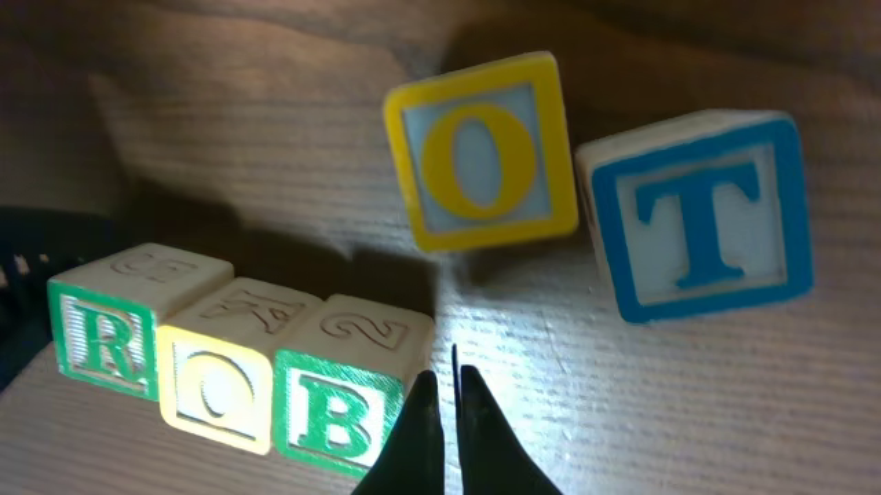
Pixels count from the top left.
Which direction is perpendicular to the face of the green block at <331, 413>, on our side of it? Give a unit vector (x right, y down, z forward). (-0.17, 0.22, -0.96)
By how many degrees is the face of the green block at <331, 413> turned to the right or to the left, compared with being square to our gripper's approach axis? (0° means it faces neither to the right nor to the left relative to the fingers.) 10 degrees left
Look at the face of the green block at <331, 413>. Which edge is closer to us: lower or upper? upper
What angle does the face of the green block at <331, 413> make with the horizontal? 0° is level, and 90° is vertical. 5 degrees
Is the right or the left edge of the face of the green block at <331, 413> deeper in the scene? left
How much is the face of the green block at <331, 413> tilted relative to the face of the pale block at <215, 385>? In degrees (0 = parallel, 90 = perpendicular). 2 degrees
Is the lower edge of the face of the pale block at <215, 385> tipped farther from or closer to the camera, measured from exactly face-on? farther
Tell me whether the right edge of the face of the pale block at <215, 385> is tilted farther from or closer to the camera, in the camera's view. closer
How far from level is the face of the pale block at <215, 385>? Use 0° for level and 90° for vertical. 4 degrees
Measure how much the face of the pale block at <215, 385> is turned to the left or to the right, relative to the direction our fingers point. 11 degrees left
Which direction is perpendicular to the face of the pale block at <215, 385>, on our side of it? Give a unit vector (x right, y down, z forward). (-0.19, 0.23, -0.95)
